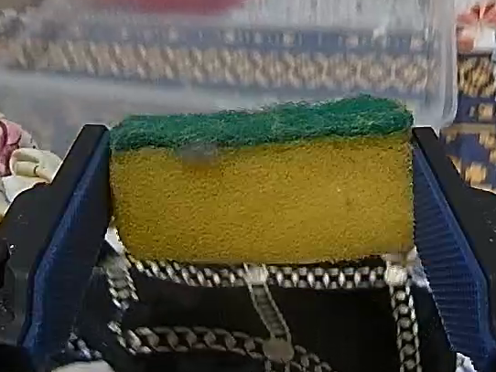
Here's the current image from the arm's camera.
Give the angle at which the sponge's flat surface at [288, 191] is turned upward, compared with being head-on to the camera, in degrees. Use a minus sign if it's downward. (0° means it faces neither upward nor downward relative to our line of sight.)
-9
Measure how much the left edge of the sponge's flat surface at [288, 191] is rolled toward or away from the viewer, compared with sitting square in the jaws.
2 degrees away
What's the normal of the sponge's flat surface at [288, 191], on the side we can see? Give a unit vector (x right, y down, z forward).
x=-0.03, y=0.15, z=-0.99
